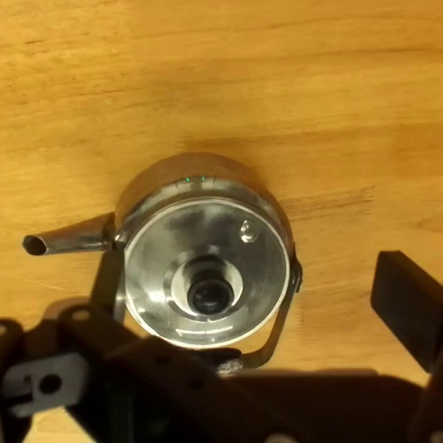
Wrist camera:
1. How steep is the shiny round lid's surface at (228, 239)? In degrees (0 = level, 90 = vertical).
6 degrees
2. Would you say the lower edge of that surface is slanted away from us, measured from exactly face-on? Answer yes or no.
Yes
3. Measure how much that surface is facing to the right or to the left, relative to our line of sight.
7 degrees right
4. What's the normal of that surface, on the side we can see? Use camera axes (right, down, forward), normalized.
(0.11, 0.30, -0.95)
